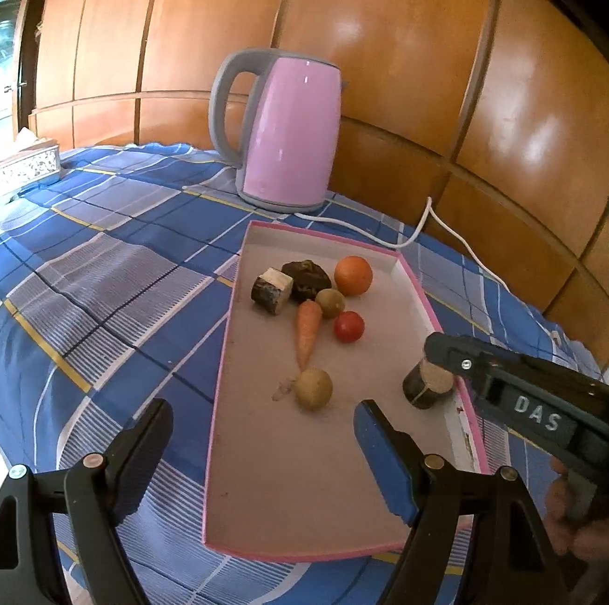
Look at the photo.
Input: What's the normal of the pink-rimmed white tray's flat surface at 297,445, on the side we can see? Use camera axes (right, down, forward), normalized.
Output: x=0.27, y=-0.72, z=-0.64
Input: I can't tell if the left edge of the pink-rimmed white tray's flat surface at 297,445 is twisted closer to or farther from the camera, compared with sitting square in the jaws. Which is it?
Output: closer to the camera
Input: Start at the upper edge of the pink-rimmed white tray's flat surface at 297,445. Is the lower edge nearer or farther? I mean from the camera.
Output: nearer
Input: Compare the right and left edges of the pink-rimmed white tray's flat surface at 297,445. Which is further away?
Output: the right edge
